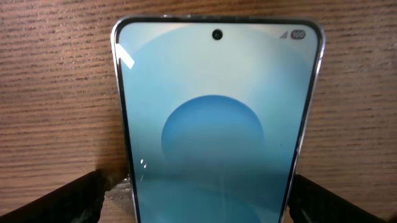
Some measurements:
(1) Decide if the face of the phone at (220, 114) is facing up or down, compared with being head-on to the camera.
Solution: Down
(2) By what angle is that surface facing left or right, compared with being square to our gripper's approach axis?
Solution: Left by 1 degree
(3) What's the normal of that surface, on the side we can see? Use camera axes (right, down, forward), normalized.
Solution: [-0.02, 0.33, -0.94]
